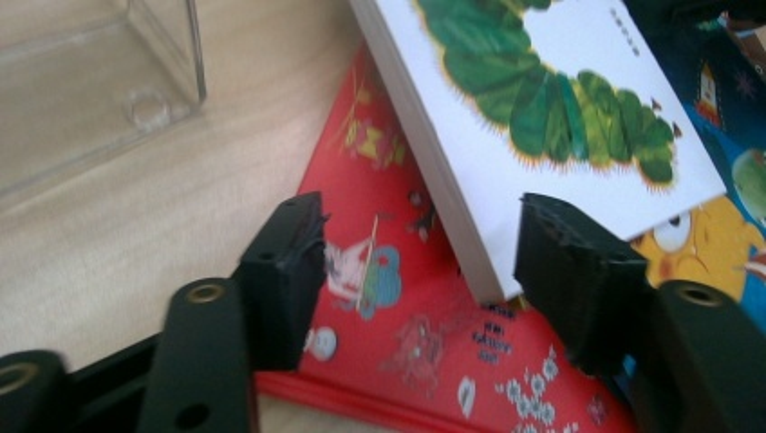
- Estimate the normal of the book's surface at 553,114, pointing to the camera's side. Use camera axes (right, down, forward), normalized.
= (0.27, -0.28, -0.92)
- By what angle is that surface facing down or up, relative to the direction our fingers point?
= 34 degrees up
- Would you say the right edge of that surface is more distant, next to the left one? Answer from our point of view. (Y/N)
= Y
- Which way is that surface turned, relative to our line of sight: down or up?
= Up
